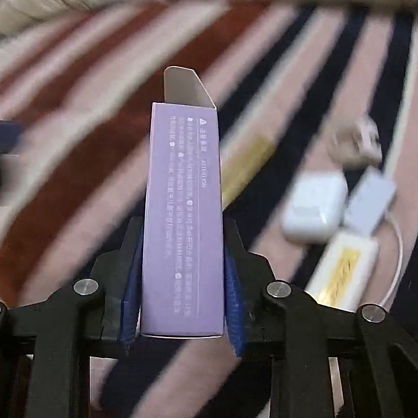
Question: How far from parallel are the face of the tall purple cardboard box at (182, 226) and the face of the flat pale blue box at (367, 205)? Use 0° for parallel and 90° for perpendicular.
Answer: 23 degrees

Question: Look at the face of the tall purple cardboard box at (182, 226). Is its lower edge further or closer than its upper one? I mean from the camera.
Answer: Closer

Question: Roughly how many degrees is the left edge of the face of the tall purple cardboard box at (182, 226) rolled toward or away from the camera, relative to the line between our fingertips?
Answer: Toward by 4 degrees

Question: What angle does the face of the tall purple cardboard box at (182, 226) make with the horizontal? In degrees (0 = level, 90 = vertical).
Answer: 22 degrees

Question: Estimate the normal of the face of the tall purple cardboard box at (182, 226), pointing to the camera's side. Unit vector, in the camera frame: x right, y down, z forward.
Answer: [0.17, -0.31, -0.93]

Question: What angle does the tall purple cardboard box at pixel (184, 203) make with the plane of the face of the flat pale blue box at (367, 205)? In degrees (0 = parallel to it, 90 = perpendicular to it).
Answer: 10 degrees

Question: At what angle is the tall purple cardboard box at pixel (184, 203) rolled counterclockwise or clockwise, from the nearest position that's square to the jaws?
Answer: Clockwise by 1 degree

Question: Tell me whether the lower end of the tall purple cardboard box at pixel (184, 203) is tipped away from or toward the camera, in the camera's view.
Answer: Toward

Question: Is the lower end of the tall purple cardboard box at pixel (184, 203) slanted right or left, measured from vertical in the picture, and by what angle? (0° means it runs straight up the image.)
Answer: 0 degrees

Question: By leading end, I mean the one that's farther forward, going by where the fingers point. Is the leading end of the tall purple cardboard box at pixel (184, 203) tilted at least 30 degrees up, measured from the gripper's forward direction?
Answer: Yes

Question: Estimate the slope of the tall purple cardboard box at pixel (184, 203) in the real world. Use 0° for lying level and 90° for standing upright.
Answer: 11 degrees

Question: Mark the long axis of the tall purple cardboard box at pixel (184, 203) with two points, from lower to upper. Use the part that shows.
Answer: (182, 338) and (184, 67)

